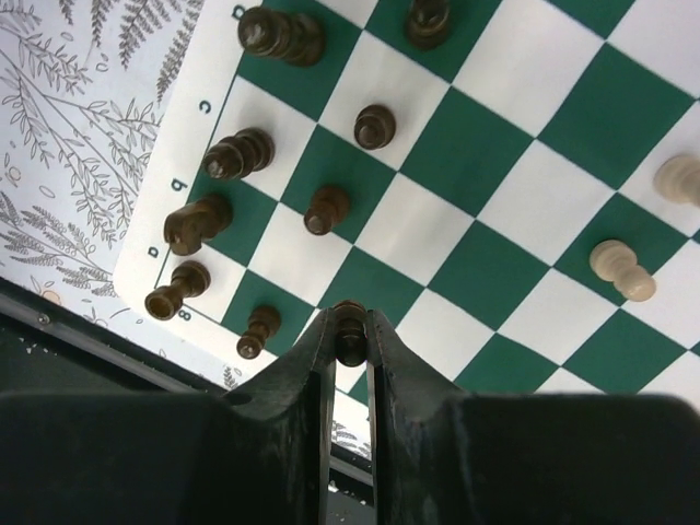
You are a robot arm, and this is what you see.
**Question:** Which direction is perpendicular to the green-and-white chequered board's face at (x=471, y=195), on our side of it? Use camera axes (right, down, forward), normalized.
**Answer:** (-0.16, 0.39, -0.91)

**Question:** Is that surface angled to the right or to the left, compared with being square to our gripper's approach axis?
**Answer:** To the left.

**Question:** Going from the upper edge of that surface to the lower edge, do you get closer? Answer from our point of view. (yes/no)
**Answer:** No.

